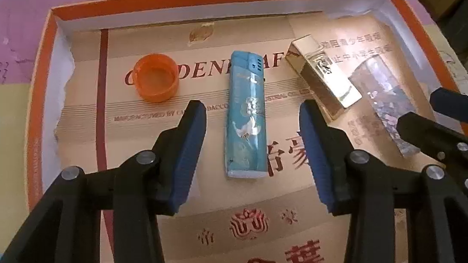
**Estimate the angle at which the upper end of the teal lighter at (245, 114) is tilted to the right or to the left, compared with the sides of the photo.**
1° to the right

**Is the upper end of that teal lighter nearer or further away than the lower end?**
Further away

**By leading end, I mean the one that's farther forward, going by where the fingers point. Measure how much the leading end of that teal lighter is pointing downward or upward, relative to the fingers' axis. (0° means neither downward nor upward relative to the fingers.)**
36° upward

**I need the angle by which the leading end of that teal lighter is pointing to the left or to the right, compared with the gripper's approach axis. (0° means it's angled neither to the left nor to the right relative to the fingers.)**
1° to the right

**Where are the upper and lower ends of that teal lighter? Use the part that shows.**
(247, 51) and (244, 178)

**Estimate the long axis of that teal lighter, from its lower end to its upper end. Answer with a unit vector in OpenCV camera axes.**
x=0.05, y=-0.95, z=0.32

